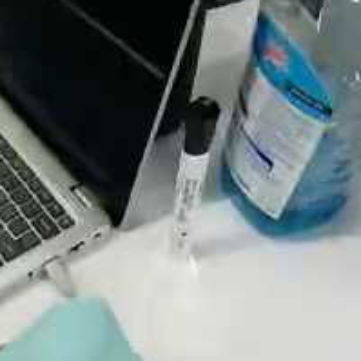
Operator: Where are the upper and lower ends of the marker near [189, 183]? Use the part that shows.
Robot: [204, 98] and [176, 257]
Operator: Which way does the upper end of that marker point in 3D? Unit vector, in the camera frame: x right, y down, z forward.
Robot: [0.07, -0.76, -0.65]
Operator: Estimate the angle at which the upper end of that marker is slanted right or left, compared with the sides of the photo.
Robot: 10 degrees right
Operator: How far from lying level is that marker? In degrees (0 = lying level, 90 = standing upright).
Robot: 89 degrees
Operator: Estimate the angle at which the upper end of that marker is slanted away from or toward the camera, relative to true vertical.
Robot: 1 degree away from the camera
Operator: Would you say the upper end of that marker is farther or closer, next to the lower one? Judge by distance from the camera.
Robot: closer
